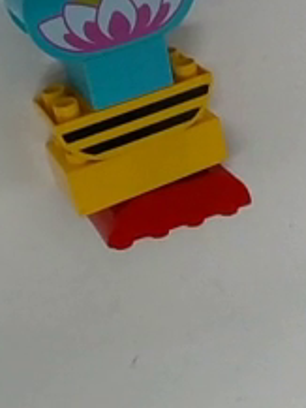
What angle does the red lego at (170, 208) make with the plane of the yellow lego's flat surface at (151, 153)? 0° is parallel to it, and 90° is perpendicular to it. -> 1°
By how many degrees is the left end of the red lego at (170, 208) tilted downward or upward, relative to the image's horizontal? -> down by 20°
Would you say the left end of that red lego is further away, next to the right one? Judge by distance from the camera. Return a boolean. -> false
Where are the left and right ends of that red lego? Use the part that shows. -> (95, 234) and (245, 181)
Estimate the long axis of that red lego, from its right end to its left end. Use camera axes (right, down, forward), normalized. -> (-0.91, 0.31, -0.28)
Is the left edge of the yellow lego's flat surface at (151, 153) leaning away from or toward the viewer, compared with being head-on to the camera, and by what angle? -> toward by 24°
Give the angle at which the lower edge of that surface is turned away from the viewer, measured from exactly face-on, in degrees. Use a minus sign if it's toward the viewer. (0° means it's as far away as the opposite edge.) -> 23
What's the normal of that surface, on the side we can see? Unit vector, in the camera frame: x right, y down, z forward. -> (0.39, 0.42, -0.82)
